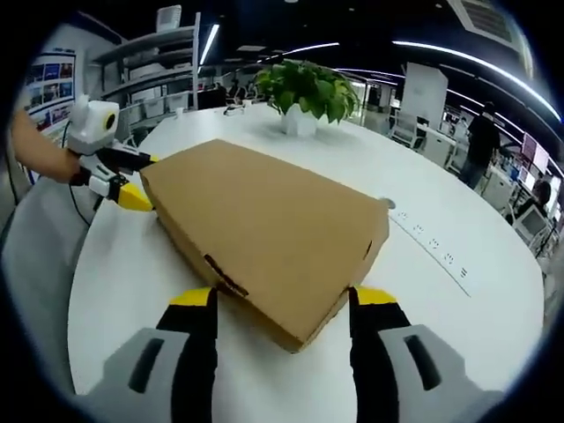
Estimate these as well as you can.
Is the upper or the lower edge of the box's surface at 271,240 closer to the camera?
Lower.
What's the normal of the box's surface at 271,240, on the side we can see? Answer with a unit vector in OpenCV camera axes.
x=0.03, y=-0.78, z=-0.63
